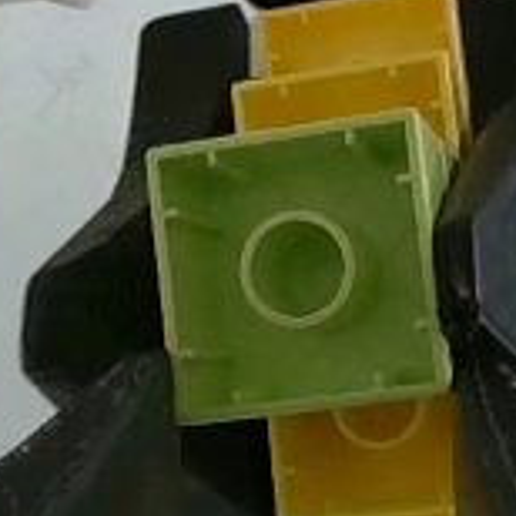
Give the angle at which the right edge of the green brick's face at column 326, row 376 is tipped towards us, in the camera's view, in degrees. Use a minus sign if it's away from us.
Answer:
11
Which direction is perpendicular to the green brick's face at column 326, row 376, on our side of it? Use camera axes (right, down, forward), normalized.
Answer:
(-0.25, -0.07, -0.97)
